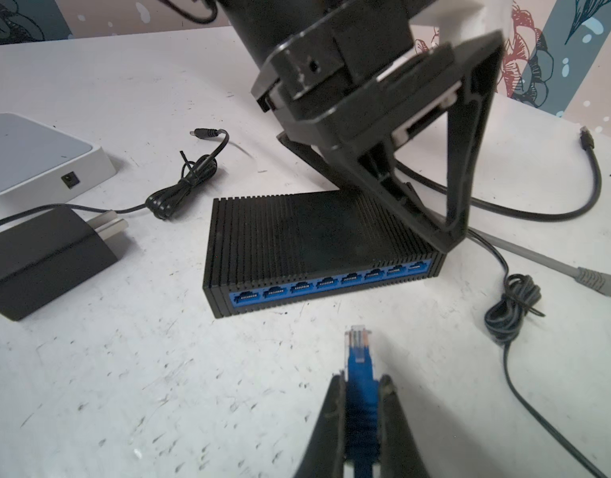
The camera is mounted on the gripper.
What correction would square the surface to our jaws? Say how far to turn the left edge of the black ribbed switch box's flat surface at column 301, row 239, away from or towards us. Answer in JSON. {"turn": "away", "degrees": 6}
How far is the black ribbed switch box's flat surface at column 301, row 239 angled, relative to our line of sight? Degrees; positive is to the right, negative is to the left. -4
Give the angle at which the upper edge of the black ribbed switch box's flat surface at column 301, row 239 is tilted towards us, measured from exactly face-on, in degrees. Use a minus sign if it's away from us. -42
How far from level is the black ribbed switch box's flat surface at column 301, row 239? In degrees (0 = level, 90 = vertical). 0 deg.
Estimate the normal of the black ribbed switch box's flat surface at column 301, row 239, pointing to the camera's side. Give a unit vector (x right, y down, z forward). [-0.04, -0.67, -0.74]
